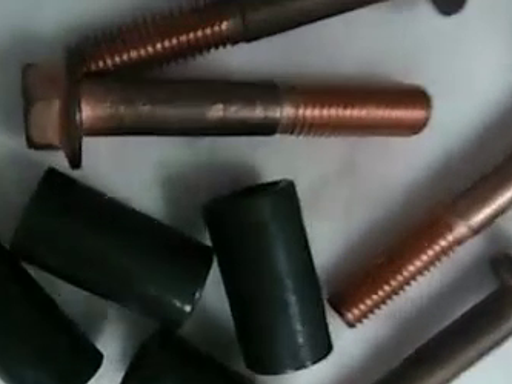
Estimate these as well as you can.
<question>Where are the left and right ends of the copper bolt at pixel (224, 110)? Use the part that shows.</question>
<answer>(23, 108) and (430, 110)</answer>
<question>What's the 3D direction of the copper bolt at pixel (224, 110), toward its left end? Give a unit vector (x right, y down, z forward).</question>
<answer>x=-0.97, y=0.00, z=-0.26</answer>
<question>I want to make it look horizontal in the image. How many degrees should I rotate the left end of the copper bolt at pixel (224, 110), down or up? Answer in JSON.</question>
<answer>{"turn": "none", "degrees": 0}</answer>
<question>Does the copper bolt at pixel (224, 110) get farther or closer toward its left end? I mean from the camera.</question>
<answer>Closer</answer>
